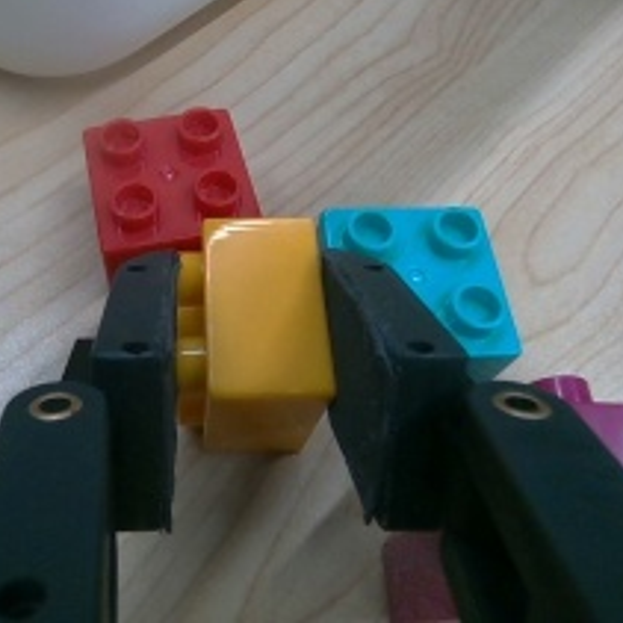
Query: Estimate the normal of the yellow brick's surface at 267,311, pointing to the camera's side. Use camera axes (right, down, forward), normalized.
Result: (0.26, -0.38, -0.89)
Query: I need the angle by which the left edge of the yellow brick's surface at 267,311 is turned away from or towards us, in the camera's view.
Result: 13° towards us
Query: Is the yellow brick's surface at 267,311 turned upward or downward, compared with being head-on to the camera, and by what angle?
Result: 23° upward
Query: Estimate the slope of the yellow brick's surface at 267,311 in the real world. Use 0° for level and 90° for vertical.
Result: 6°
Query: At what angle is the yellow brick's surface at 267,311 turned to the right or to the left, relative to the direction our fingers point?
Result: 7° to the right
